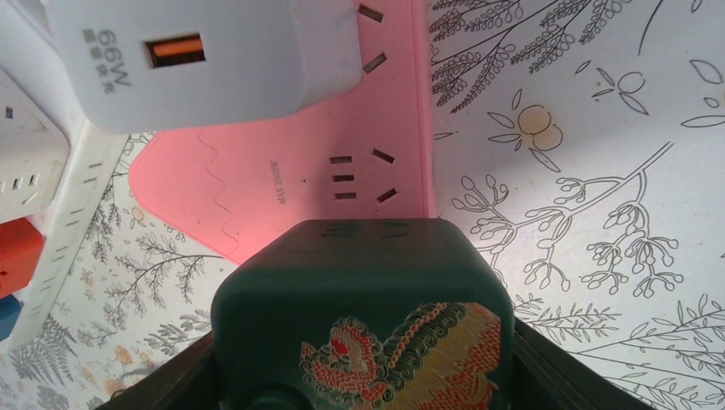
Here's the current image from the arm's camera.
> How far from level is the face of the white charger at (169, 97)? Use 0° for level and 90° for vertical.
16 deg.
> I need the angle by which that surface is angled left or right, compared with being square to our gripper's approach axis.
Left by 4 deg.
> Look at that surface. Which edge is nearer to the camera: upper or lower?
The upper edge.
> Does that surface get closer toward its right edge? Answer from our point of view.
Yes.
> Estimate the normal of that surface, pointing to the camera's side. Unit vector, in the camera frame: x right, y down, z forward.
[-0.09, 0.41, -0.91]
